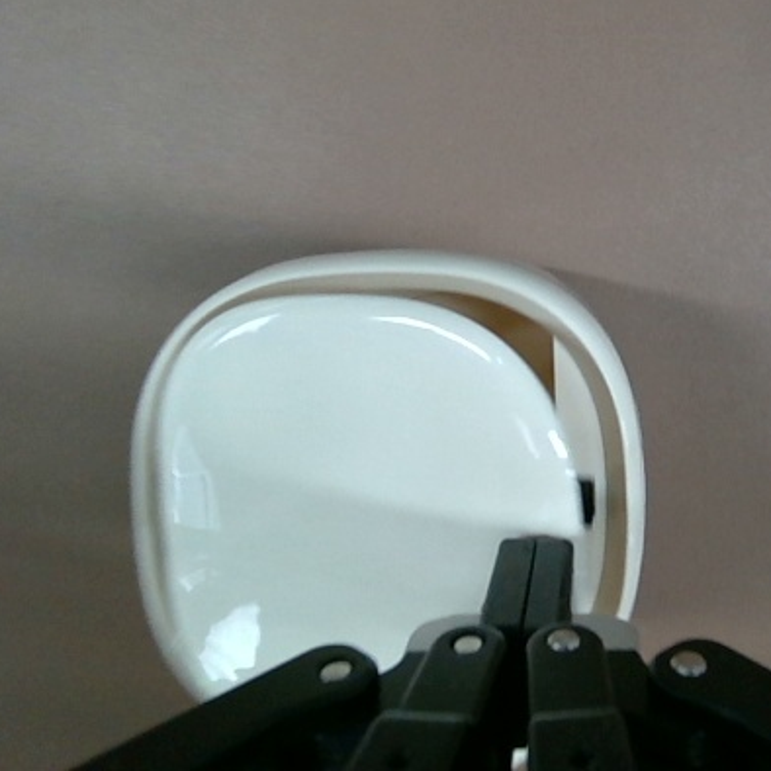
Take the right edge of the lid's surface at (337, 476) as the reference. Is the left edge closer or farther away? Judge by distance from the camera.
farther away
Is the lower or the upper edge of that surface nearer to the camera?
upper
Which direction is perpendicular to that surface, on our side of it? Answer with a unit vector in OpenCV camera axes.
x=-0.30, y=0.23, z=-0.93
